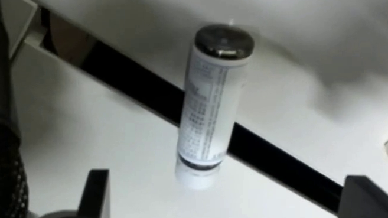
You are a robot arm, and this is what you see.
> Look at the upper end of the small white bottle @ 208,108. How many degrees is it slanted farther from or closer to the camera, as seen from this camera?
closer by 39 degrees
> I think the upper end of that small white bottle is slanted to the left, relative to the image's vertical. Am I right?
no
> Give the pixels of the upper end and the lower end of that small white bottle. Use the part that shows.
226,24 and 192,188
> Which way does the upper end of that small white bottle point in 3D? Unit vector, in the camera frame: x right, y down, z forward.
[0.13, -0.78, -0.62]
